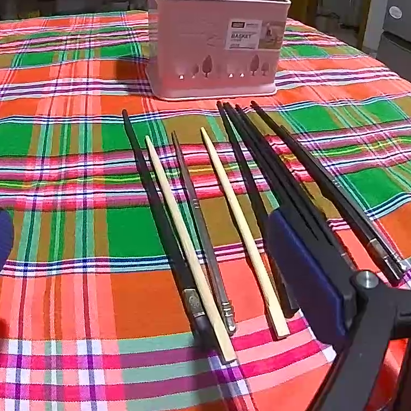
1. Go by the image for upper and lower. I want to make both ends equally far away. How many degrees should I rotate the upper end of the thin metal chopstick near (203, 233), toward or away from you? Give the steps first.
Ends: upper (171, 132); lower (232, 334)
Axis, lower to upper (right, down, forward): [-0.25, -0.72, 0.65]
Result: turn it 40 degrees toward me
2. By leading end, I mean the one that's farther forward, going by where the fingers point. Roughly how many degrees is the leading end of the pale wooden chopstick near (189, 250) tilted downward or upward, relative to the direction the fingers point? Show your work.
Ends: upper (146, 136); lower (231, 362)
Axis, lower to upper (right, down, forward): [-0.34, -0.70, 0.63]
Fingers: [-0.19, -0.51, 0.84]
Result: 15 degrees up
